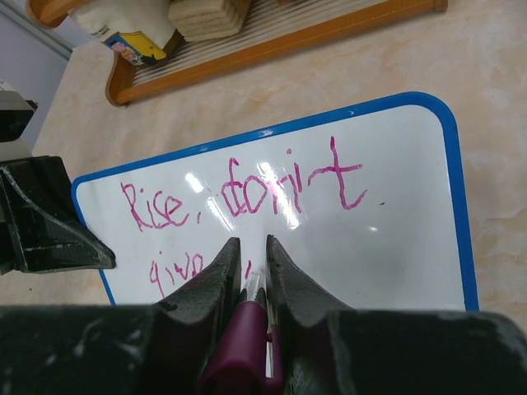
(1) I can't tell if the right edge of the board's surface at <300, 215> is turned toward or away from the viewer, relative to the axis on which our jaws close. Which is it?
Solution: toward
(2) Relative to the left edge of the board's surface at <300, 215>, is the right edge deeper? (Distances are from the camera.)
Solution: no
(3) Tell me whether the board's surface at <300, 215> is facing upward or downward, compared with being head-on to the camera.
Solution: down
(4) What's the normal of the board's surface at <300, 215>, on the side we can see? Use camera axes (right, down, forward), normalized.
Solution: [-0.45, 0.27, -0.85]
